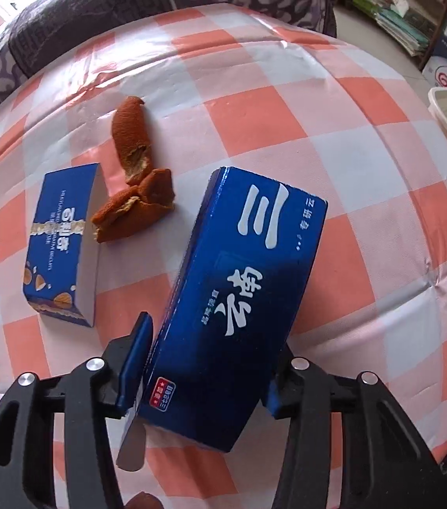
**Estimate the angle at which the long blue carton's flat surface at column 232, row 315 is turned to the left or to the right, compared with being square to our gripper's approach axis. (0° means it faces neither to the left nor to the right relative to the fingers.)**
5° left

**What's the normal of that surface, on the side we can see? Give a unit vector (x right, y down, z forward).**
[0.04, -0.06, -1.00]

